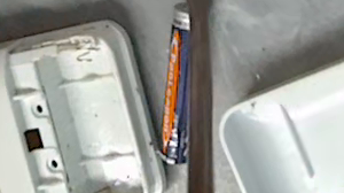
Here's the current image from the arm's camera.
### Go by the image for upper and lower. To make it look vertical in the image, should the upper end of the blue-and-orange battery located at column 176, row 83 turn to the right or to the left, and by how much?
Turn it to the left by 2°

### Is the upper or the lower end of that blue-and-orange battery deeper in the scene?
The lower end

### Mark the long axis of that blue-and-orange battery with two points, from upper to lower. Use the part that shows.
column 180, row 6 and column 173, row 163

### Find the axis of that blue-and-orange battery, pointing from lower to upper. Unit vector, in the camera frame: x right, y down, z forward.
(0.04, -0.94, -0.35)

